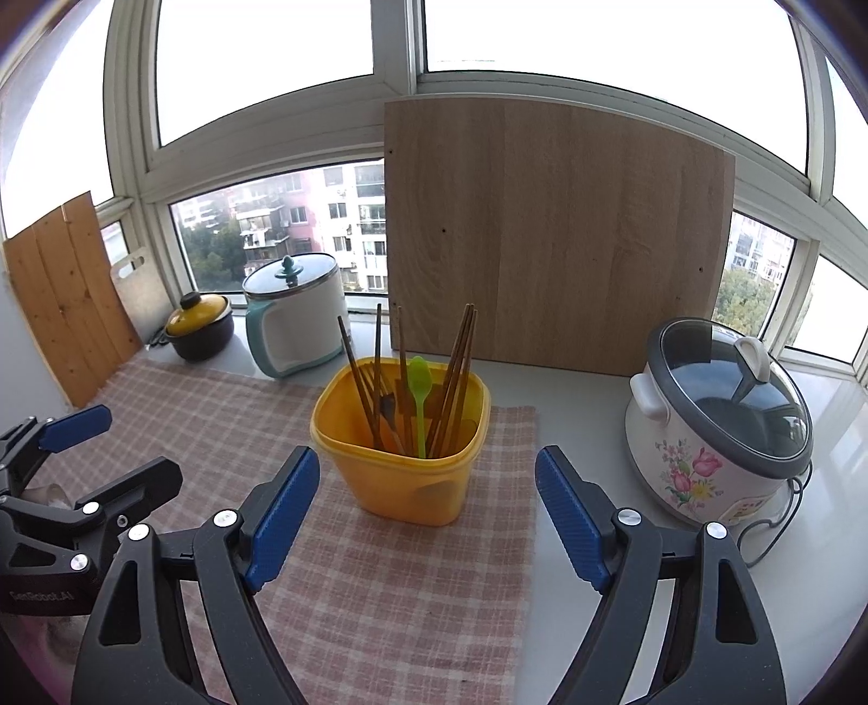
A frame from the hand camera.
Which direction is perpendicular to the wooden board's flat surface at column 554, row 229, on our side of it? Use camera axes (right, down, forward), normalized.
[-0.22, 0.46, -0.86]
